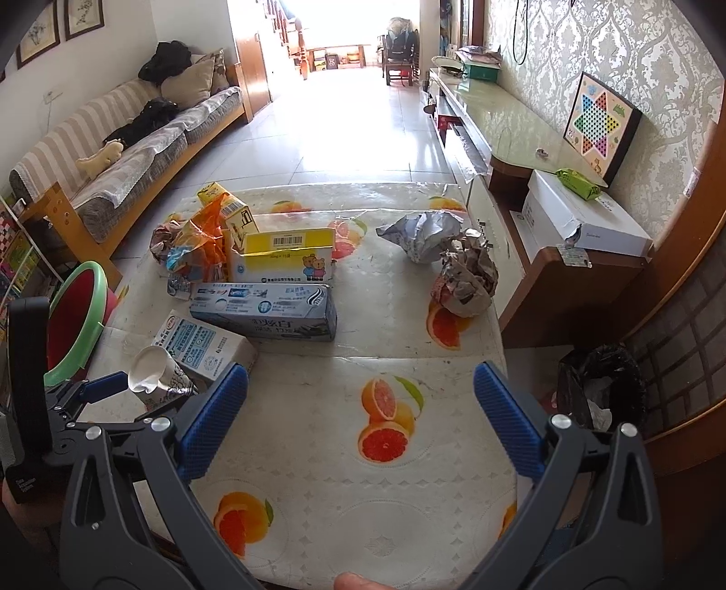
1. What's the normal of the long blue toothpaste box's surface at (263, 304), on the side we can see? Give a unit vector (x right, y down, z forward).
(-0.03, -0.55, -0.84)
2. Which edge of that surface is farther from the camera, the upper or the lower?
The upper edge.
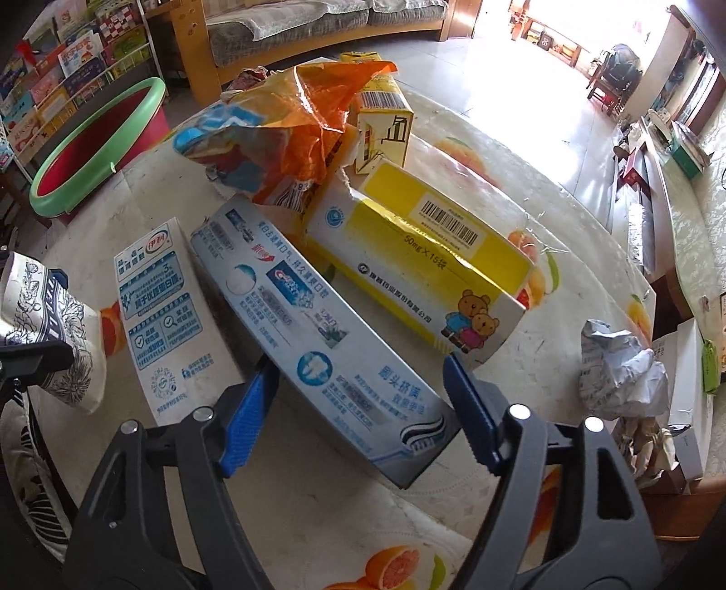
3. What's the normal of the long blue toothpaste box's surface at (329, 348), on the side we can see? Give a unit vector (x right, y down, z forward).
(0.04, -0.31, -0.95)
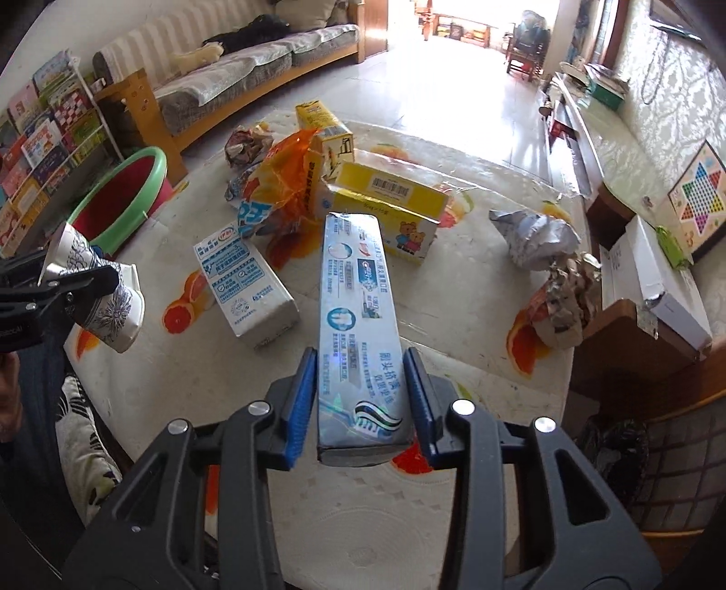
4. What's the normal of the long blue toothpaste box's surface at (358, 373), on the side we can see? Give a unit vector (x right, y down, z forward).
(0.13, -0.65, -0.75)
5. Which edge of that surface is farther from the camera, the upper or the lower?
The upper edge.
